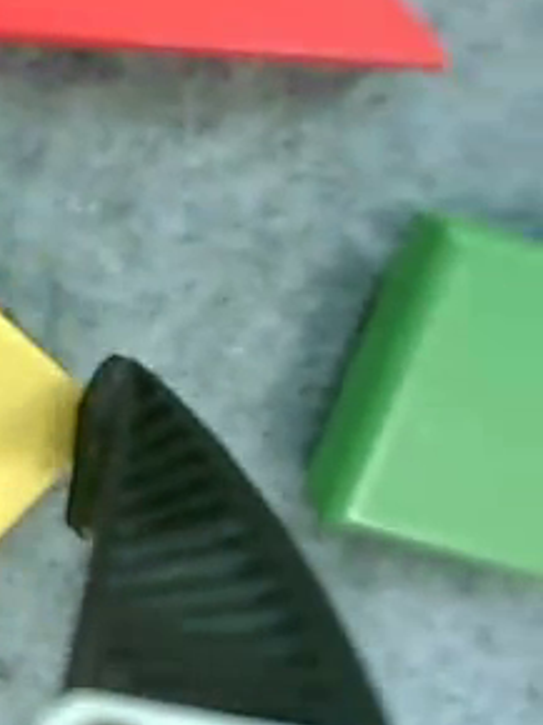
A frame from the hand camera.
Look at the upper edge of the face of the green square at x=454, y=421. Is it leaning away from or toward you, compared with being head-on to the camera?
Toward

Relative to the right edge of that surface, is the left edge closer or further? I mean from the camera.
Closer

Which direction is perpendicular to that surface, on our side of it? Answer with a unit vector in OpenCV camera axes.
x=0.33, y=0.33, z=-0.88

